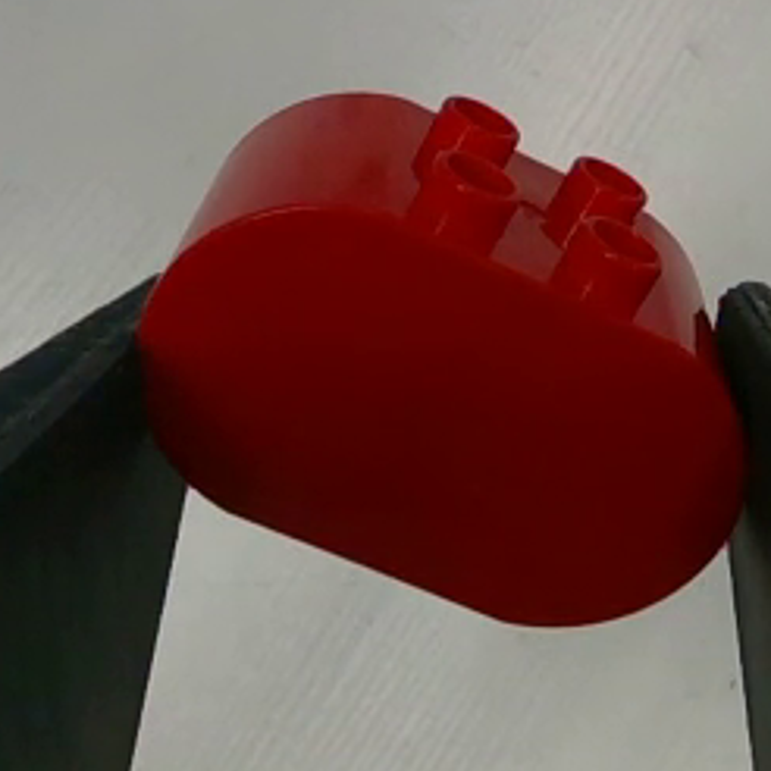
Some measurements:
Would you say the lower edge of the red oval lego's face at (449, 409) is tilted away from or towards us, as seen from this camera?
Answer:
away
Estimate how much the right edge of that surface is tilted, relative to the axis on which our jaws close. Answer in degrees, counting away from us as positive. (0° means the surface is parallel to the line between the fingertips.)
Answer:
-2
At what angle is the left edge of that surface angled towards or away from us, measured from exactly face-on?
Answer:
away by 4°
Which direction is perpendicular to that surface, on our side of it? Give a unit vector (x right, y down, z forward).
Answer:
(-0.11, 0.53, -0.84)
